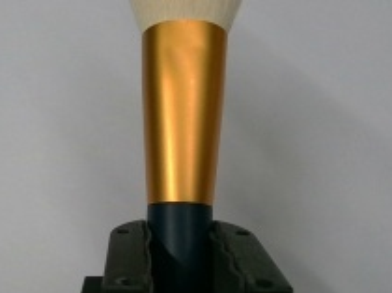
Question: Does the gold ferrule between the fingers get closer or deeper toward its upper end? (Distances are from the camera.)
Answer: deeper

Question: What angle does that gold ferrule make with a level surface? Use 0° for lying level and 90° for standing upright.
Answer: 16 degrees

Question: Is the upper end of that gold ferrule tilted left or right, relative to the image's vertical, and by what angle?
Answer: right by 1 degree

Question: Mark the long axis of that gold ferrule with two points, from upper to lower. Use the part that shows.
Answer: (x=184, y=22) and (x=182, y=204)

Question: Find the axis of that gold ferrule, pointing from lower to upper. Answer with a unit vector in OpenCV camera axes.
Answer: x=0.00, y=-0.98, z=0.18

